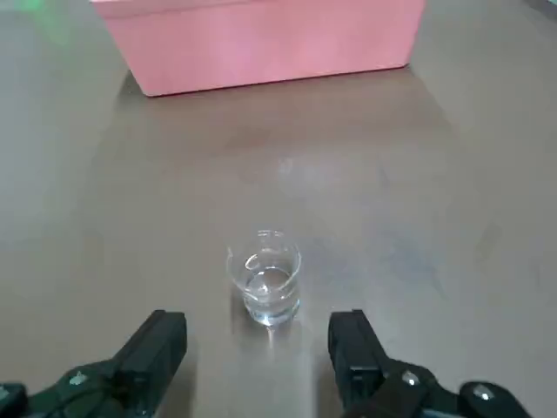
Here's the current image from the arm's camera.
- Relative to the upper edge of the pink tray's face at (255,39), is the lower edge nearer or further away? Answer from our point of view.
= Further away
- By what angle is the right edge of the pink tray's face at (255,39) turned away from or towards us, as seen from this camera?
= 2 deg away
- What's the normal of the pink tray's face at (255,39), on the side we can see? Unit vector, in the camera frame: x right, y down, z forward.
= (0.08, 0.82, -0.57)
